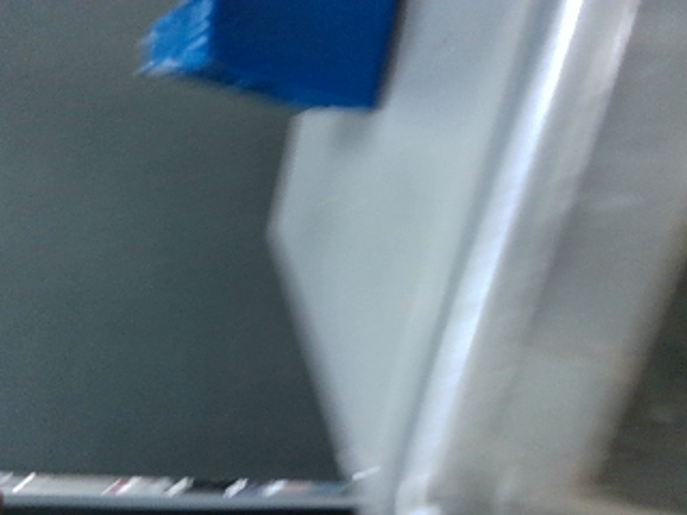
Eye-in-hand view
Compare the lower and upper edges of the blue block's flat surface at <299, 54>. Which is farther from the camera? the lower edge
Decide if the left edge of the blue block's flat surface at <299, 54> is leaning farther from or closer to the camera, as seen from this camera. closer to the camera
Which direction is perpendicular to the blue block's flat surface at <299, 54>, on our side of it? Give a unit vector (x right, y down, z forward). [0.45, 0.39, -0.80]
